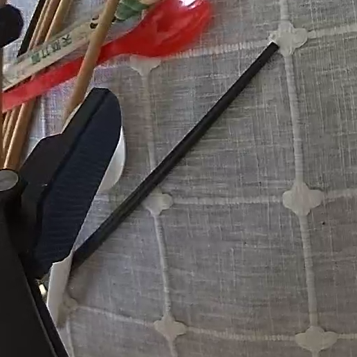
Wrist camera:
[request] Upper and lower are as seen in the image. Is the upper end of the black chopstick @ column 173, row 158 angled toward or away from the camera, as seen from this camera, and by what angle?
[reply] toward the camera by 27 deg
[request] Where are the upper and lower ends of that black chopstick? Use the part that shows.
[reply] column 275, row 43 and column 68, row 266
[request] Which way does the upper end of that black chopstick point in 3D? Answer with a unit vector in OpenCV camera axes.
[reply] x=0.62, y=-0.67, z=-0.42
